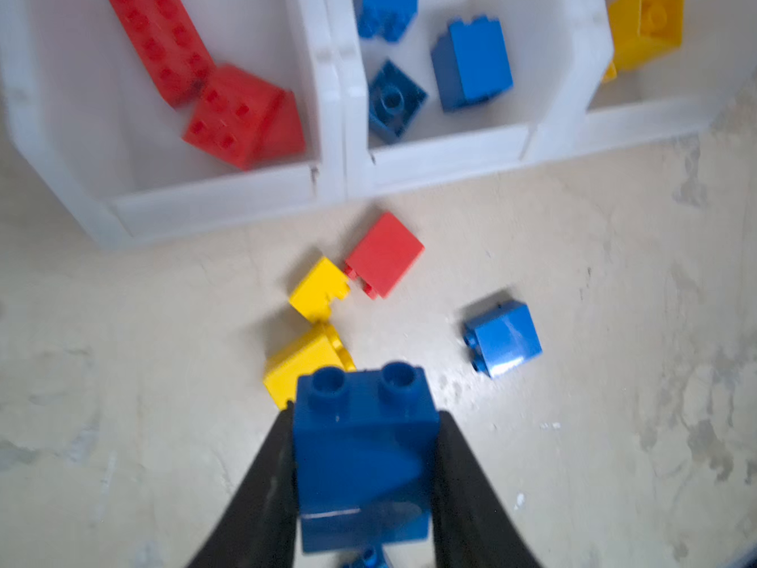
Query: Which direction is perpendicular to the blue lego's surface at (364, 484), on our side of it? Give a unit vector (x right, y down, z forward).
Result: (0.10, 0.44, -0.89)
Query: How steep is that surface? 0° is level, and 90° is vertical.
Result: 18°
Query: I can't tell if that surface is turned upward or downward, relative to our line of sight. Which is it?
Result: downward
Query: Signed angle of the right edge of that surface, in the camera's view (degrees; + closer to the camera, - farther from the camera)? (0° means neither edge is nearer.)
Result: -7
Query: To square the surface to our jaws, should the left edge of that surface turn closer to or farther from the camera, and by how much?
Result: turn it farther from the camera by 4°
